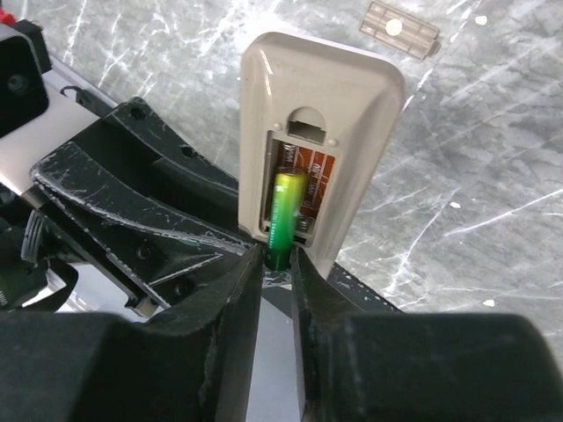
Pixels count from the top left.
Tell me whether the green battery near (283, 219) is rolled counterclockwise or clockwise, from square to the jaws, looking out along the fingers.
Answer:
clockwise
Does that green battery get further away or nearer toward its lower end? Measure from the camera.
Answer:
further away
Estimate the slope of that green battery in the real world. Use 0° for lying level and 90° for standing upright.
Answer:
2 degrees
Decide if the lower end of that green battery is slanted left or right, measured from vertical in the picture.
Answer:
left
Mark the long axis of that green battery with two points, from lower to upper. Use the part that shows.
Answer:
(274, 270) and (293, 168)
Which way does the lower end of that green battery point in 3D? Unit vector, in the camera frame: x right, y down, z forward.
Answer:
[-0.14, 0.80, 0.59]
